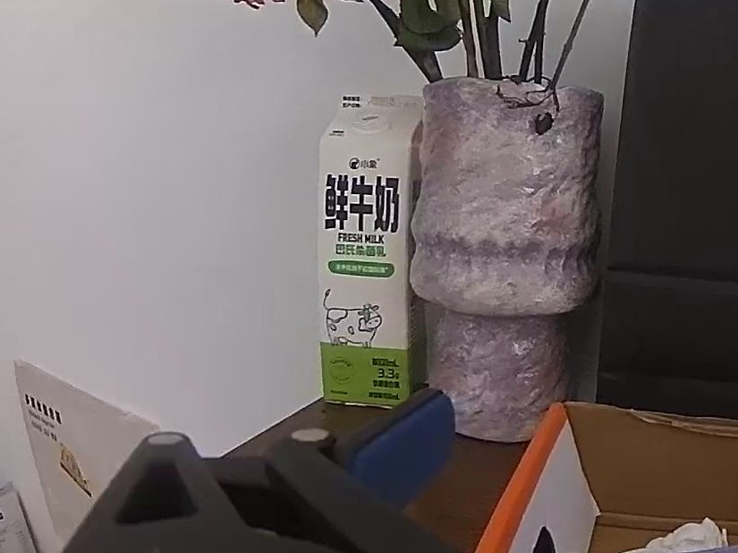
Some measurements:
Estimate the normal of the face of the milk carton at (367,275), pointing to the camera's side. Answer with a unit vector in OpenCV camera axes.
(-0.29, 0.17, -0.94)

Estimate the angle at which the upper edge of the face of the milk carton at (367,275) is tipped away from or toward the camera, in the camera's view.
Toward the camera by 10°

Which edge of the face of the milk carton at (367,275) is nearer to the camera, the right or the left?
The right edge

